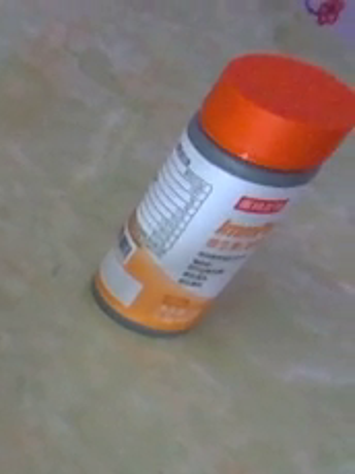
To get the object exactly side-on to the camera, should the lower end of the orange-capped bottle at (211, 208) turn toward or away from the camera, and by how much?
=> Turn it toward the camera by 26°
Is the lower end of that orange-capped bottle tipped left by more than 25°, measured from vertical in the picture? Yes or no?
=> Yes
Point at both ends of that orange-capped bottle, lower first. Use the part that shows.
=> (125, 326) and (316, 66)
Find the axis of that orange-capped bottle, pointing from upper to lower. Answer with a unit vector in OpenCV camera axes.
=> (-0.46, 0.76, 0.46)
